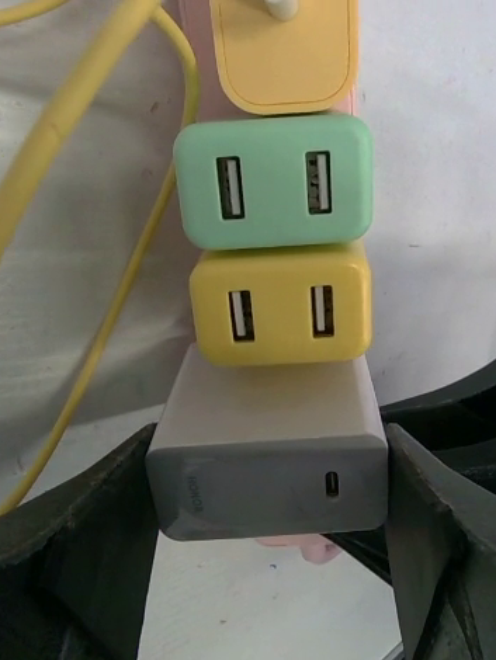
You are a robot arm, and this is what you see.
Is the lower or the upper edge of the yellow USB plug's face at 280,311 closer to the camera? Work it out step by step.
Normal (right, down, forward): x=-0.12, y=0.37, z=-0.92
Result: upper
